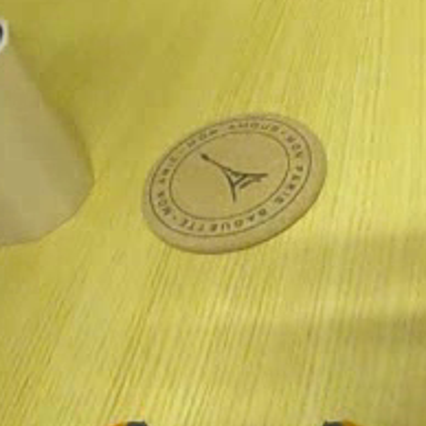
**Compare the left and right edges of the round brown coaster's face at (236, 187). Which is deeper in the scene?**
Left.

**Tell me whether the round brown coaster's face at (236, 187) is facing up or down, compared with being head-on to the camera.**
Up.

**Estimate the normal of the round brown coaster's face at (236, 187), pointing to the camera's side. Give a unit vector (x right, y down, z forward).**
(-0.35, -0.65, -0.68)

